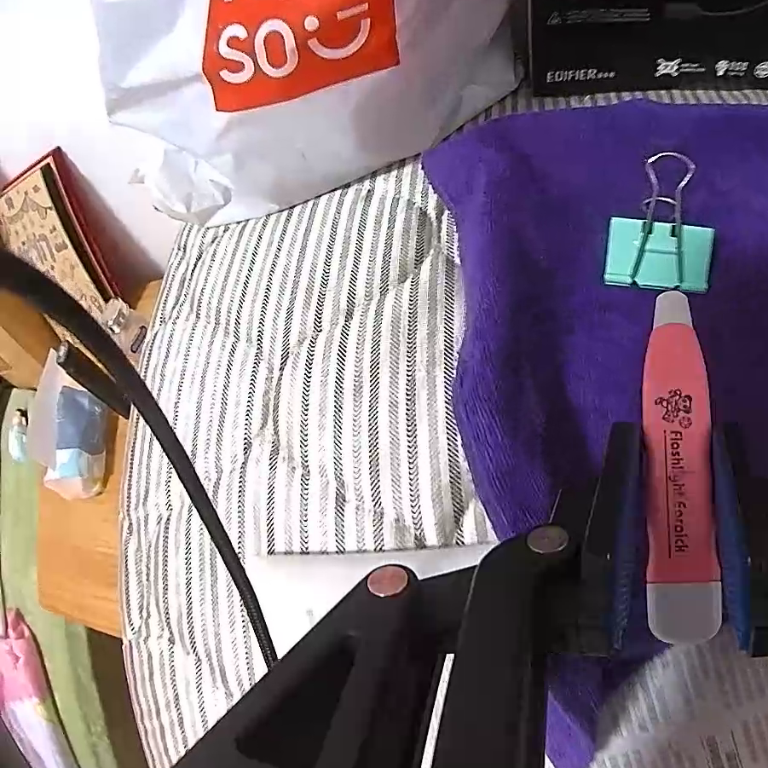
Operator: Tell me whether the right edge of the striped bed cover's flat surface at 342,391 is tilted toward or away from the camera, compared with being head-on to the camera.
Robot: Toward.
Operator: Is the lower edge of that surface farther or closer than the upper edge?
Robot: Closer.
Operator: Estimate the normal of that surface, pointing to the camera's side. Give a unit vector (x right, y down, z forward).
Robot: x=-0.35, y=-0.42, z=-0.84
